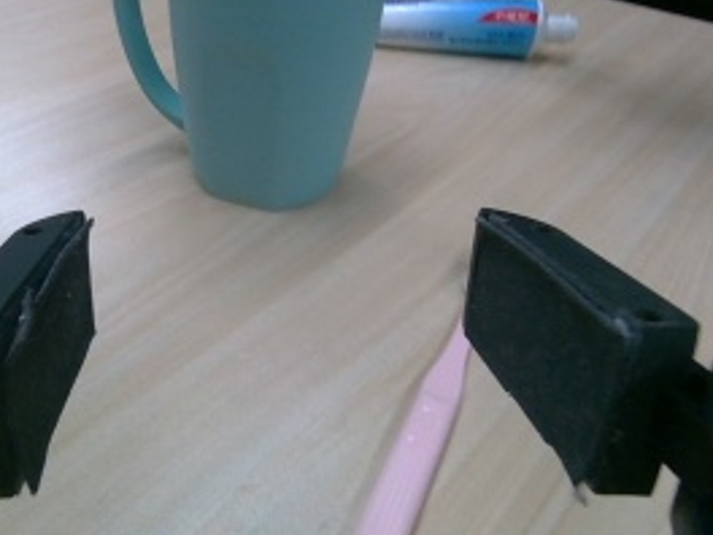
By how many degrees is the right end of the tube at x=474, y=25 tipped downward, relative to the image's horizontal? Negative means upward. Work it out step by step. Ends: right x=577, y=29; left x=382, y=21
Result: 2
